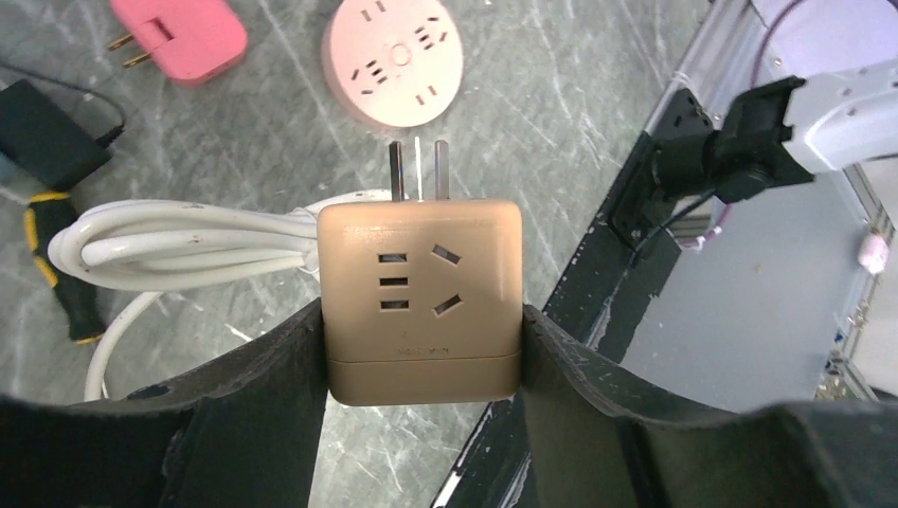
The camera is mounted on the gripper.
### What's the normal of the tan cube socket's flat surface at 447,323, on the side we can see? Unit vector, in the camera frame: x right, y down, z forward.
x=0.04, y=0.14, z=-0.99

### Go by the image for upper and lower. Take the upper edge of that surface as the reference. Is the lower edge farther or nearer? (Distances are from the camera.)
farther

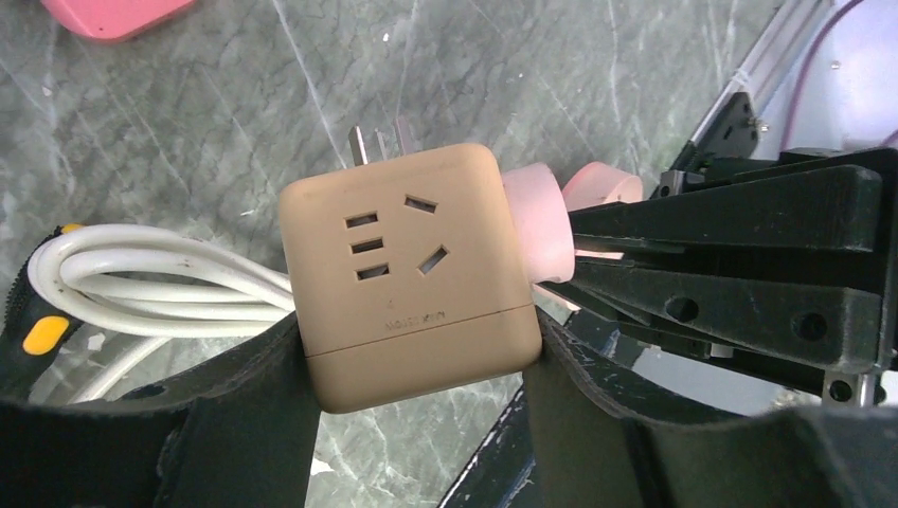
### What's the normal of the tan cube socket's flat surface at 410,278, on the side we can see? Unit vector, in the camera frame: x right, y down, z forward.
x=0.05, y=-0.10, z=-0.99

